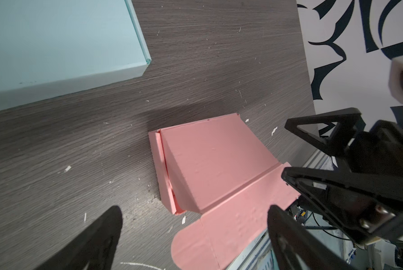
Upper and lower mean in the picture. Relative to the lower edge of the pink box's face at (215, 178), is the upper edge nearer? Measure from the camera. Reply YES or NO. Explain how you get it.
Normal (right, down, forward): x=0.32, y=-0.63, z=-0.71
Result: NO

